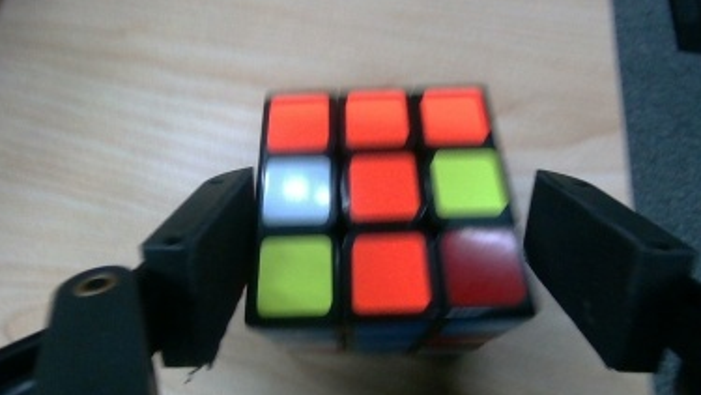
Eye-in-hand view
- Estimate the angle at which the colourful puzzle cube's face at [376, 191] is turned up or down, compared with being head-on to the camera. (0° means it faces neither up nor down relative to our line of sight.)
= 28° up
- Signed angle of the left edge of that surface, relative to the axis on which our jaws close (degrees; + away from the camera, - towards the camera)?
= 5
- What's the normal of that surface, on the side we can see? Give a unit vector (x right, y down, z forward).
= (-0.07, -0.45, -0.89)
